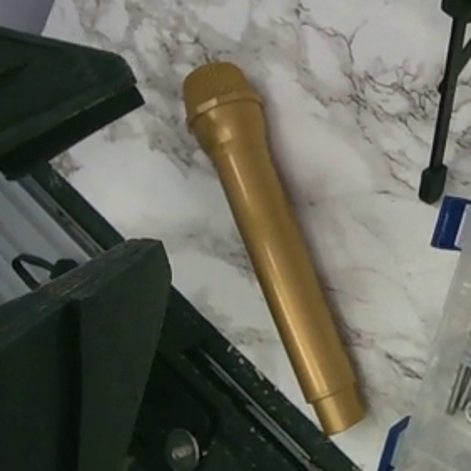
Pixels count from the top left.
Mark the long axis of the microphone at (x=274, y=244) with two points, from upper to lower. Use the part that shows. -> (x=209, y=63) and (x=342, y=430)
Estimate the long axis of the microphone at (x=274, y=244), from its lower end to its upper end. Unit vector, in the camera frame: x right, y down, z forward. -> (-0.33, -0.92, 0.21)
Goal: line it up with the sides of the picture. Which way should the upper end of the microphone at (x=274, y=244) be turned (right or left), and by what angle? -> Turn it 20° right
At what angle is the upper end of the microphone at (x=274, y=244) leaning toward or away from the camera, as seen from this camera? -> 11° away
